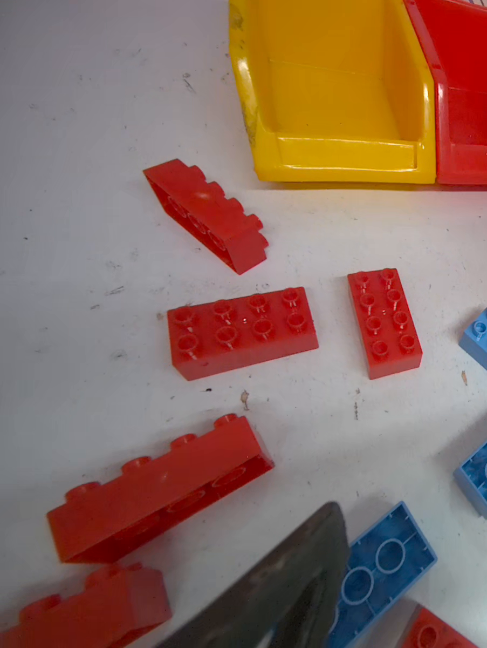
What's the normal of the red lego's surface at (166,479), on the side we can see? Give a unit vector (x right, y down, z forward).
[-0.21, -0.49, -0.85]
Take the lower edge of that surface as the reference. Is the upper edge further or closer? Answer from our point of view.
further
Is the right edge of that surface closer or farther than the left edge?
closer
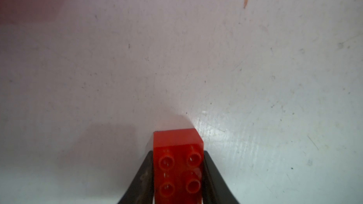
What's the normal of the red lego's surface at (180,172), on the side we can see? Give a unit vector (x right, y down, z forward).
[0.18, 0.15, -0.97]
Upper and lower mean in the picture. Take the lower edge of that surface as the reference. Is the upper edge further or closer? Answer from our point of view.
closer
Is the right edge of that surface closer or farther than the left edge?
farther
